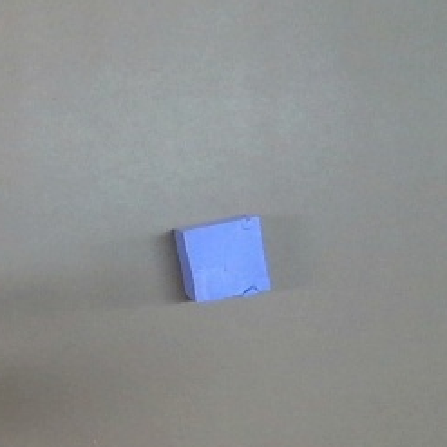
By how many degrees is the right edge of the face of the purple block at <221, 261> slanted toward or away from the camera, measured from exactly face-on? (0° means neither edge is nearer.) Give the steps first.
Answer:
Normal (right, down, forward): [0.19, 0.01, -0.98]
Result: 11 degrees away.
